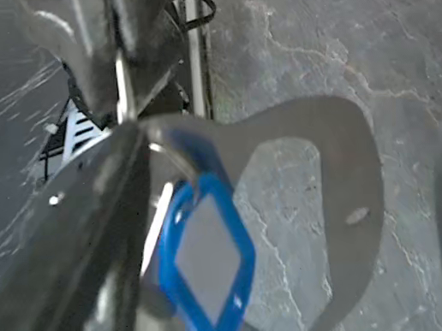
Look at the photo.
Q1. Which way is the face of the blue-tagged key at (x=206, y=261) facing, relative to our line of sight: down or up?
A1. down

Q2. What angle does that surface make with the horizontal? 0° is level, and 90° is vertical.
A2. 71°

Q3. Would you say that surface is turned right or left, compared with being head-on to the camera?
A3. right

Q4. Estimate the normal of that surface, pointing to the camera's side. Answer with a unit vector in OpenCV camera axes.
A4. x=0.63, y=0.27, z=-0.73

